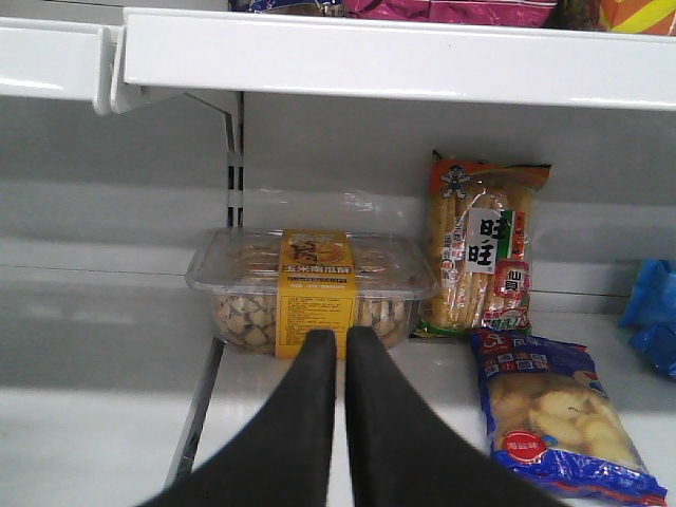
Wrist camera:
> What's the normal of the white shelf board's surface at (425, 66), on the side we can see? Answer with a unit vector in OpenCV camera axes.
(0.03, 0.26, -0.97)
